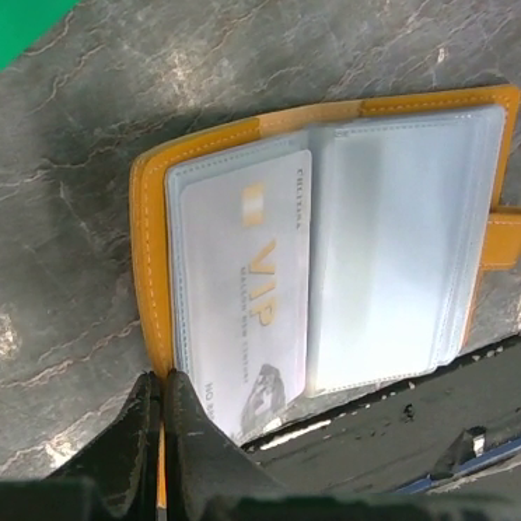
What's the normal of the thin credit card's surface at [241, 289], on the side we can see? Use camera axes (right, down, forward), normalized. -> [0.77, 0.21, -0.61]
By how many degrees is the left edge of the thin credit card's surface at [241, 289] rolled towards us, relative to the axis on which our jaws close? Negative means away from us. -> 41
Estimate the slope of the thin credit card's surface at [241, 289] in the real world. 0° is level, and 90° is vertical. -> 27 degrees
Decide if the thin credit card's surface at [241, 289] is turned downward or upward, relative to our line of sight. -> downward
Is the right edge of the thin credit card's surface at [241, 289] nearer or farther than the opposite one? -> farther
